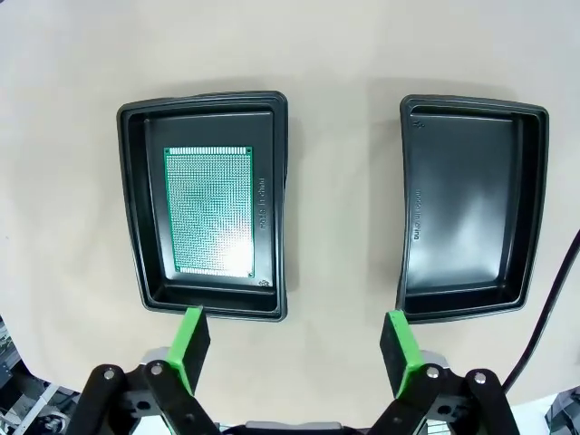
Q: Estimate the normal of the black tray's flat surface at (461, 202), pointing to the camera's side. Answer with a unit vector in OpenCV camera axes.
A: (-0.08, 0.28, -0.96)
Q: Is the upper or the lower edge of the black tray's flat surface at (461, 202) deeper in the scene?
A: lower
